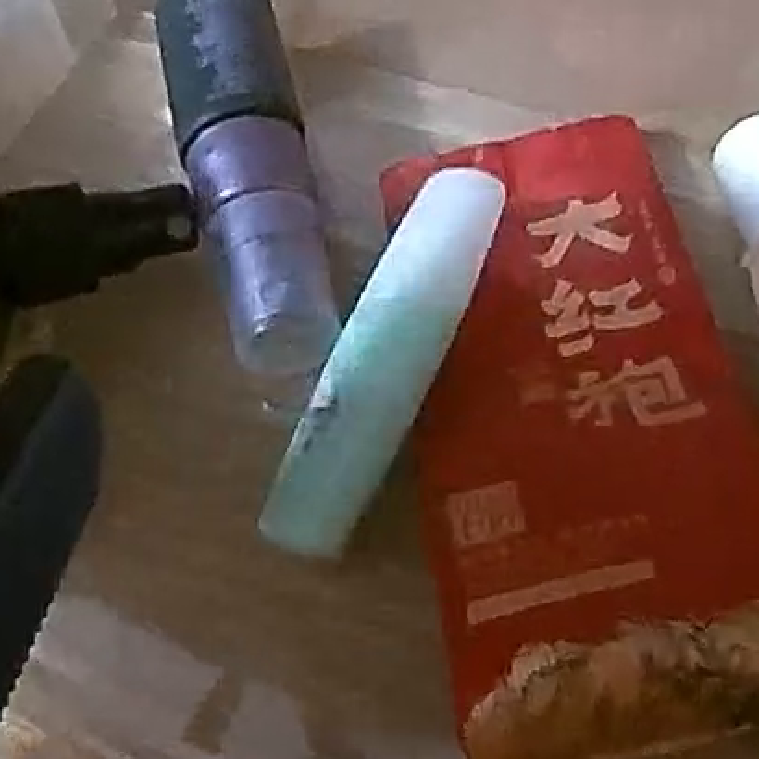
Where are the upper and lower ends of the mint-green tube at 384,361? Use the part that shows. 481,169 and 286,551
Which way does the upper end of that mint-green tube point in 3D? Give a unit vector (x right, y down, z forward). [0.42, -0.82, 0.38]
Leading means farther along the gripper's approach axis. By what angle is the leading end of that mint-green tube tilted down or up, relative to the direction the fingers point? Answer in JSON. {"direction": "up", "degrees": 35}
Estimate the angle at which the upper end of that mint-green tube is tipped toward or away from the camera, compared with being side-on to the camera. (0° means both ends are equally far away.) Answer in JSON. {"direction": "away", "degrees": 24}
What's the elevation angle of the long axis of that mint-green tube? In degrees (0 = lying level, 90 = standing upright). 0 degrees.
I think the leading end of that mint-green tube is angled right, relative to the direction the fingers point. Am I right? Yes.
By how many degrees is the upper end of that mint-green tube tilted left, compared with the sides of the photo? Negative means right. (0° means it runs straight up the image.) -27
